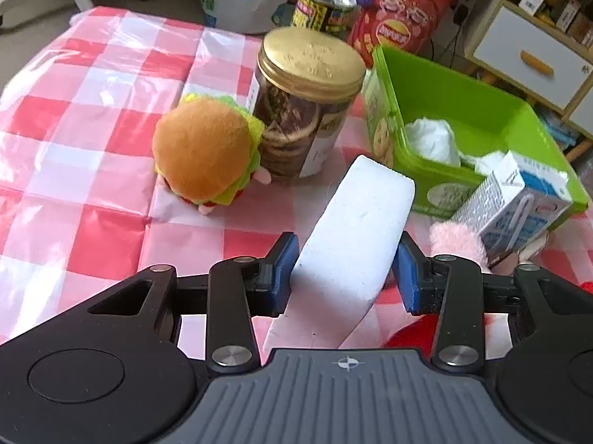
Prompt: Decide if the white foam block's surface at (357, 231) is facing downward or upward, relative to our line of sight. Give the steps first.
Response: Normal (right, down, forward): x=0.10, y=-0.57, z=-0.81
Result: Upward.

